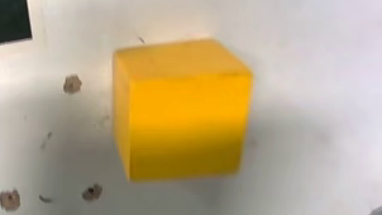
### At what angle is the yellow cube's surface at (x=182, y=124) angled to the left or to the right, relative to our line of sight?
15° right.

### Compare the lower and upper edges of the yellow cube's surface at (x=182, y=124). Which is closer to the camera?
Upper.

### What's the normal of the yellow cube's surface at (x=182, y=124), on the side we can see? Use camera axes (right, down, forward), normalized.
[0.25, 0.39, -0.89]

